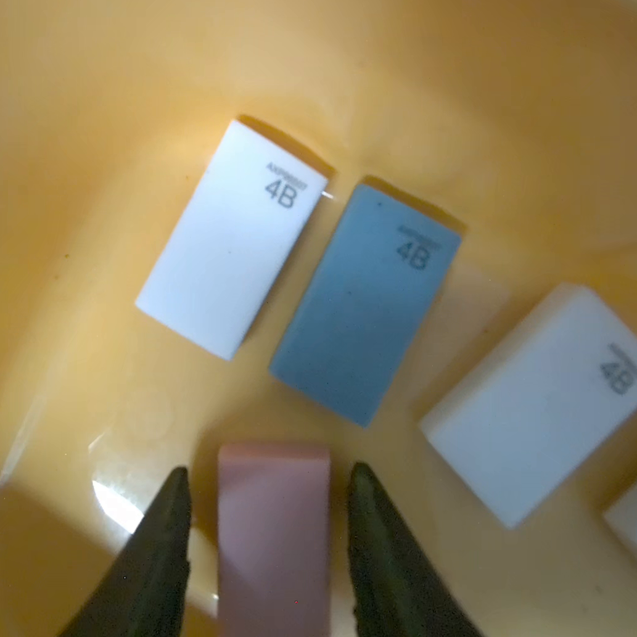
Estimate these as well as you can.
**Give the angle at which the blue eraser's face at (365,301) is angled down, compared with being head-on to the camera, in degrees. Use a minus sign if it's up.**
6

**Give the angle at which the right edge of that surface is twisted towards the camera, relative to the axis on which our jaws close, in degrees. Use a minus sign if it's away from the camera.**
4

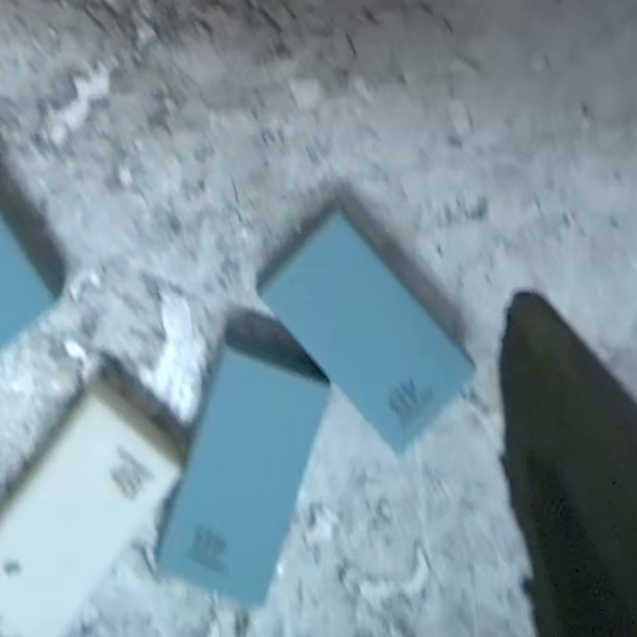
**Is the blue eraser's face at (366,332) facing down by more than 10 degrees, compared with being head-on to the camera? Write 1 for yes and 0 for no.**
1

